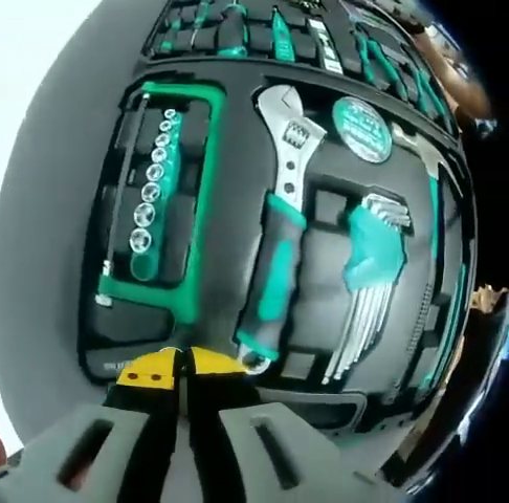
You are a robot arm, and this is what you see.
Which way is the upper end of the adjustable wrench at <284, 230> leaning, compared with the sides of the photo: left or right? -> right
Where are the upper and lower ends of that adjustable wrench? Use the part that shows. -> <293, 85> and <244, 372>
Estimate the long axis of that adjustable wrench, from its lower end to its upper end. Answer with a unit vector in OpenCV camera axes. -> x=0.21, y=-0.98, z=0.04
